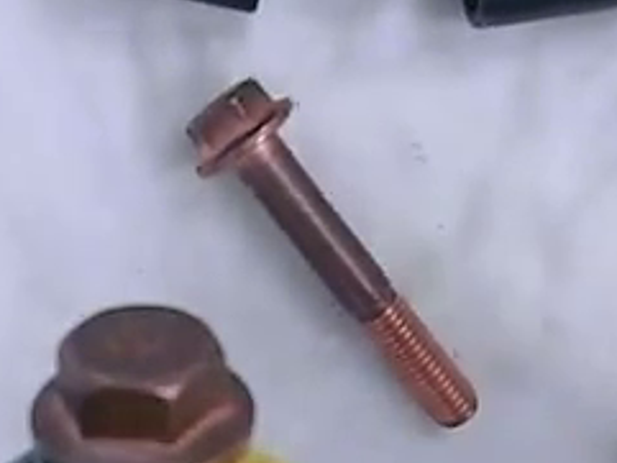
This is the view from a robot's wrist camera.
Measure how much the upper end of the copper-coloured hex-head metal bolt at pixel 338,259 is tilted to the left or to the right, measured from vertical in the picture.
38° left
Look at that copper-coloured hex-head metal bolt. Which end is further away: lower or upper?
lower
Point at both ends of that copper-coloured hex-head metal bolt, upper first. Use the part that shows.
215,99 and 464,422
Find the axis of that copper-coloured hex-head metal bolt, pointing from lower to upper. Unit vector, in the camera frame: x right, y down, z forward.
[-0.59, -0.76, -0.28]
